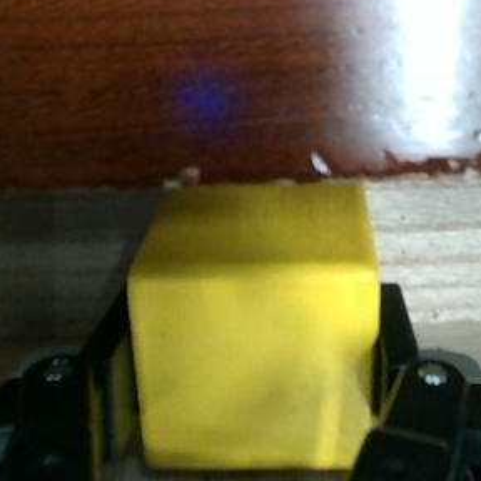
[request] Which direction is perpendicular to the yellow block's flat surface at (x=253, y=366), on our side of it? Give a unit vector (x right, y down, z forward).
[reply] x=-0.06, y=0.46, z=-0.88
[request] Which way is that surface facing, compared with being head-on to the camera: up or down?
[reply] down
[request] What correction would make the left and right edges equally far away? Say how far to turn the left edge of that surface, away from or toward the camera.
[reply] turn it toward the camera by 3°
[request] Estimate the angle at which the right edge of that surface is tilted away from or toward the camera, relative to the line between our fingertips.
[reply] away by 2°
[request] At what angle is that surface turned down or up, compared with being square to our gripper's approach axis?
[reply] down by 7°
